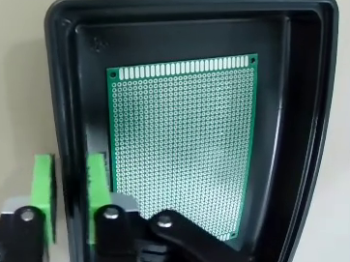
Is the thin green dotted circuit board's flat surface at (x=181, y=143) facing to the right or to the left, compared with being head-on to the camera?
Right
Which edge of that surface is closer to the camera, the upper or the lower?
Upper
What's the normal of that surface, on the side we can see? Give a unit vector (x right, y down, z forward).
[0.32, 0.39, -0.86]
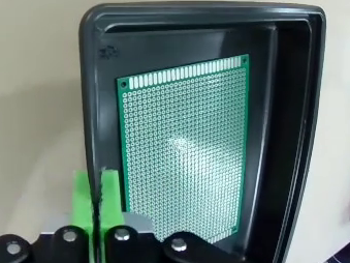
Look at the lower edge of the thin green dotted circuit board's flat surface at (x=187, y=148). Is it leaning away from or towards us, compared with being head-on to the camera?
Away
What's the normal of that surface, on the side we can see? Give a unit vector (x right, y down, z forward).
[0.50, 0.33, -0.80]
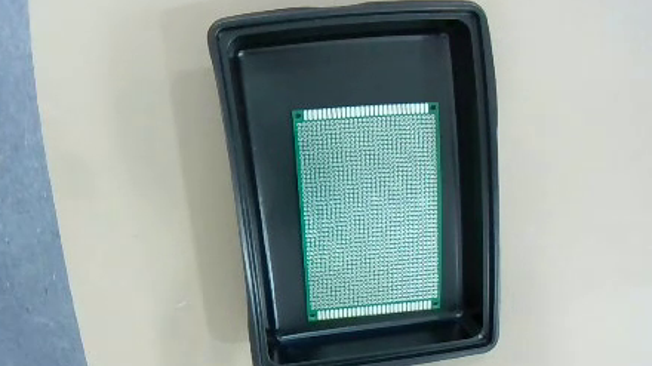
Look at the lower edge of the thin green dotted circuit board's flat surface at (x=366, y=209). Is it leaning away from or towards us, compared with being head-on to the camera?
Away
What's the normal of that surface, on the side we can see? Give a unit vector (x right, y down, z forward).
[0.11, 0.15, -0.98]
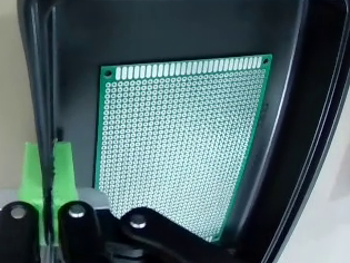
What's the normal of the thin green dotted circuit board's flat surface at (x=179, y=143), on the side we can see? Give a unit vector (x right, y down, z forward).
[0.34, 0.58, -0.74]
